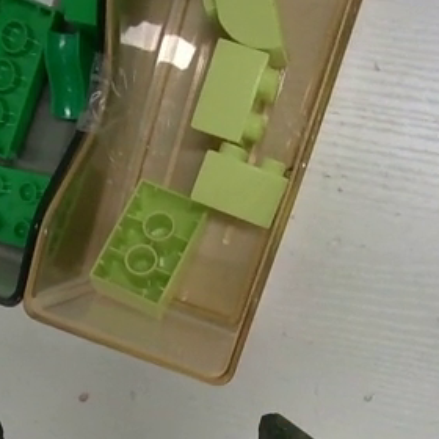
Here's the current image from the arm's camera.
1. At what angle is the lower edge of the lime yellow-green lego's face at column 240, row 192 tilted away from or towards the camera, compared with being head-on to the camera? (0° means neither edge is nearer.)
towards the camera by 3 degrees
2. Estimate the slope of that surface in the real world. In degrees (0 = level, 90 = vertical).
4 degrees
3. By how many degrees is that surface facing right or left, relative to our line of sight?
left by 4 degrees
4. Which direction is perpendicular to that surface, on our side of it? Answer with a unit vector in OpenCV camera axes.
[-0.10, -0.01, -0.99]
